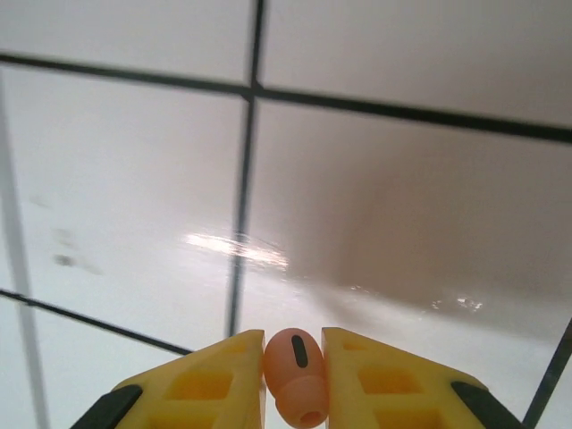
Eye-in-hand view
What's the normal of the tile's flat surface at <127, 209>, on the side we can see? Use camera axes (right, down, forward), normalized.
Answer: (-0.27, 0.29, -0.92)
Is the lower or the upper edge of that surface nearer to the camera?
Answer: The upper edge.
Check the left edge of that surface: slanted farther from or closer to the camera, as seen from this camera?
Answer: Farther from the camera.
